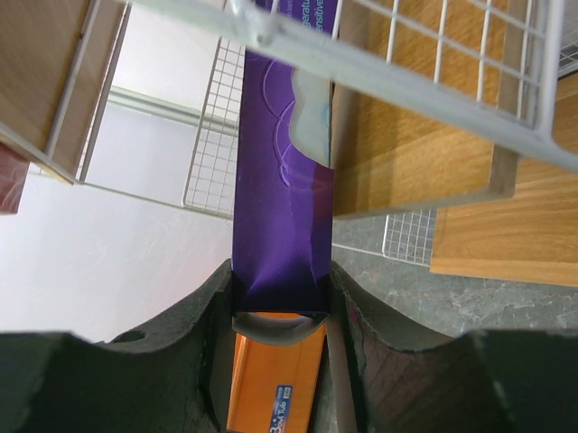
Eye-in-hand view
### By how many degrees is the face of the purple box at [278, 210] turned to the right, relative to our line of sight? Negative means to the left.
1

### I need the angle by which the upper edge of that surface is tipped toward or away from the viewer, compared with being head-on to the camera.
away by 10°

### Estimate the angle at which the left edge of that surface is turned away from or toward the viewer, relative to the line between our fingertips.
toward by 2°

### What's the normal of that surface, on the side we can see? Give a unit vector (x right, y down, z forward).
(0.04, -0.16, -0.99)

